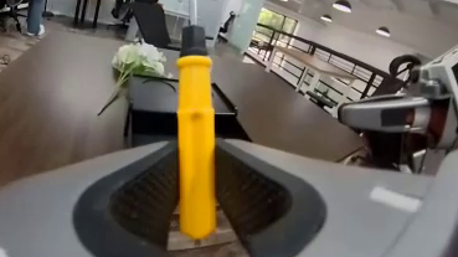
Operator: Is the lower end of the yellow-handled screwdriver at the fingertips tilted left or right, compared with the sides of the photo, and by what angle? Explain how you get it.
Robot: Ends: lower column 196, row 240; upper column 194, row 26
Result: right by 1 degree
